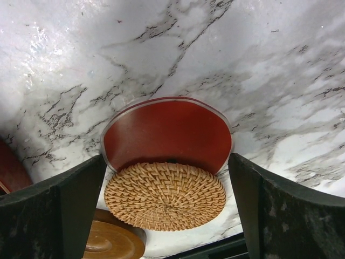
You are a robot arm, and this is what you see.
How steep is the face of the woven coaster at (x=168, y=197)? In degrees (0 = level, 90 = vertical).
3 deg
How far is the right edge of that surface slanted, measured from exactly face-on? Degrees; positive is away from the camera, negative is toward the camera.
1
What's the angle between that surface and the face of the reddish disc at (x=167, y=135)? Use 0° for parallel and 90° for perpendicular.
5 deg
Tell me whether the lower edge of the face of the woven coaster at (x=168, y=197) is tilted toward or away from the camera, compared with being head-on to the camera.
away
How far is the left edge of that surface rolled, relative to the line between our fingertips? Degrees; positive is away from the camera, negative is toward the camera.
-1
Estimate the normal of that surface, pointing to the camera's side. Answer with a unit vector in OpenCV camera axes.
[0.02, 0.64, -0.77]
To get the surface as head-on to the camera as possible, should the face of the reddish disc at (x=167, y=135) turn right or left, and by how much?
turn it 1 deg right
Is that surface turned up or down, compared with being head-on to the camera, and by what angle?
37 deg down
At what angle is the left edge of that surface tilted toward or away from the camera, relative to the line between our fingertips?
0 deg
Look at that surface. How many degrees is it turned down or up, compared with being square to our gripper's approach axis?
14 deg up
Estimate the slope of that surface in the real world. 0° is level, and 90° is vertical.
2 deg
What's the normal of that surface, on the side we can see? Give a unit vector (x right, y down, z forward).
[0.00, 0.58, -0.81]
